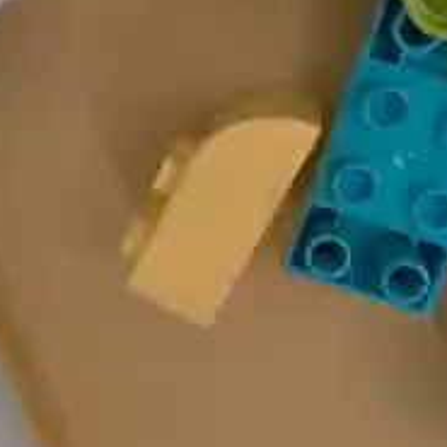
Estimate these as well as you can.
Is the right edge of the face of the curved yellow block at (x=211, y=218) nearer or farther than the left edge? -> nearer
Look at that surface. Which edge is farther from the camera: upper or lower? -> the lower edge
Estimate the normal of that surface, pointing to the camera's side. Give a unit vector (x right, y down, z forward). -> x=-0.13, y=0.32, z=-0.94
